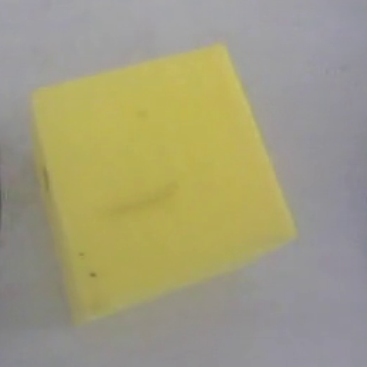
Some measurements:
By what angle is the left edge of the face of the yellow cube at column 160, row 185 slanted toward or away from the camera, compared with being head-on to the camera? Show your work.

Normal (right, down, forward): (0.16, -0.23, -0.96)
Result: 8 deg toward.

